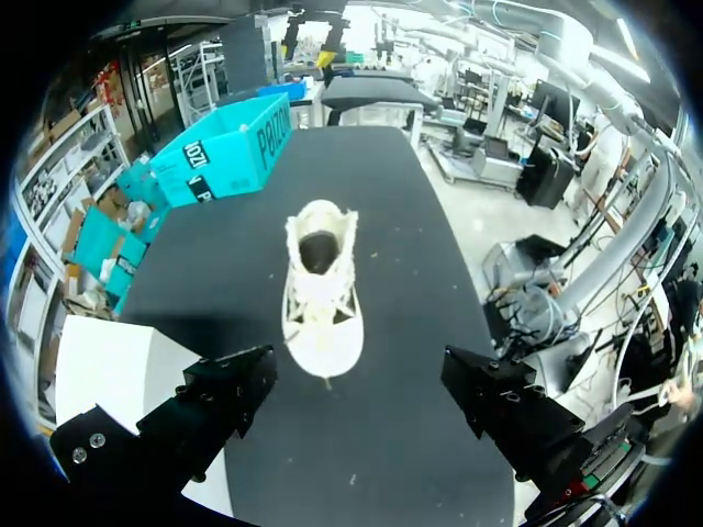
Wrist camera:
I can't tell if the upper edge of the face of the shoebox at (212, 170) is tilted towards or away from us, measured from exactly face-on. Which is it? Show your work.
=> Normal (right, down, forward): (0.09, 0.79, -0.60)
Result: towards us
